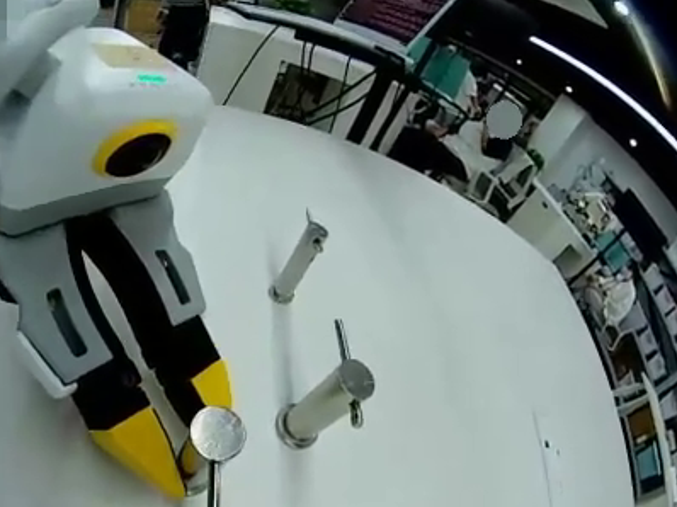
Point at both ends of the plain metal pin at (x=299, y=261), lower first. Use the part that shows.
(x=275, y=301) and (x=323, y=220)

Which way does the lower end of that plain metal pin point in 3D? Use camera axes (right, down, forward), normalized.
(-0.48, 0.69, 0.54)

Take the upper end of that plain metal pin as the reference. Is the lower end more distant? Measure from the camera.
Yes.

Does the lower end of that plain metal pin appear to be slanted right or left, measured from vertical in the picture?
Left.

